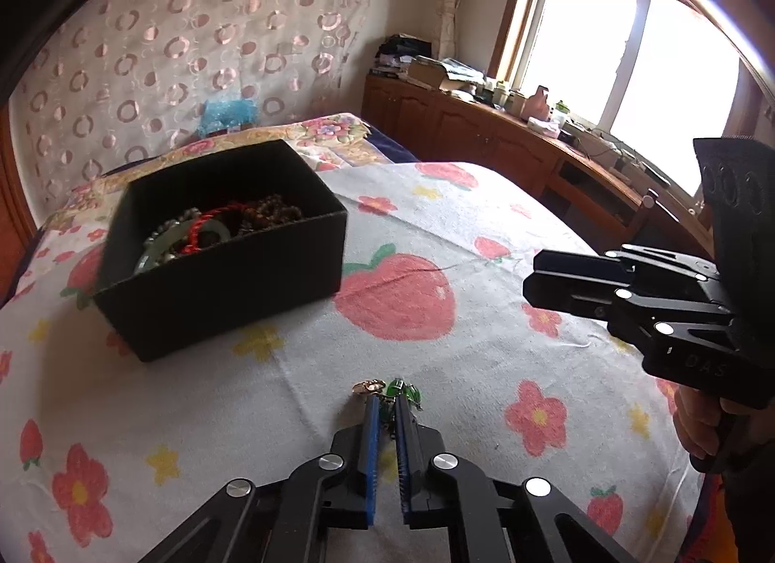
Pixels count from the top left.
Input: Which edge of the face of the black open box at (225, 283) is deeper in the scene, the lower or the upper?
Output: lower
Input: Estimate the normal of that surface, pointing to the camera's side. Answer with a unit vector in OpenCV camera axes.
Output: [0.51, 0.66, -0.55]
